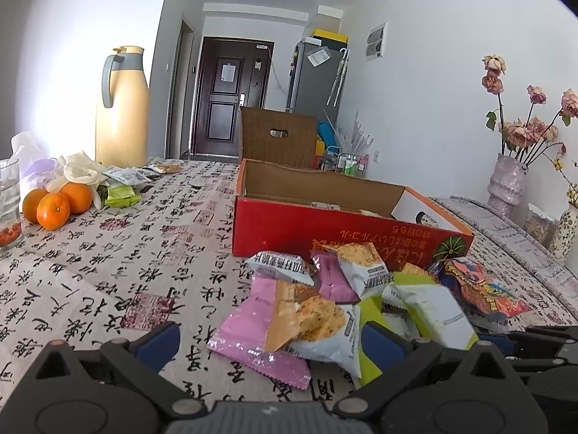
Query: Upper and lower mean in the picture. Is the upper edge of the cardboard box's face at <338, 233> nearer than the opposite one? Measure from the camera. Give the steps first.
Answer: Normal (right, down, forward): [0.10, 0.42, -0.90]
Result: Yes.
